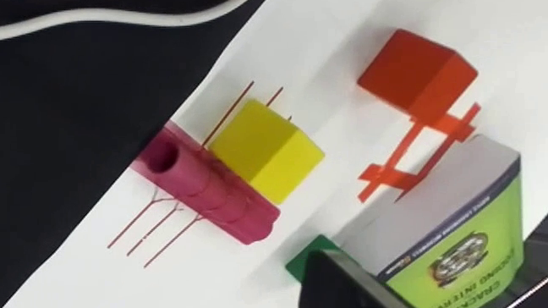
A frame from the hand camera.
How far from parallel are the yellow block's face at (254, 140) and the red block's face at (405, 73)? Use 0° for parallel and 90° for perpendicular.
10 degrees

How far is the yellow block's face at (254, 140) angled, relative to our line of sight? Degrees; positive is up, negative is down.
25

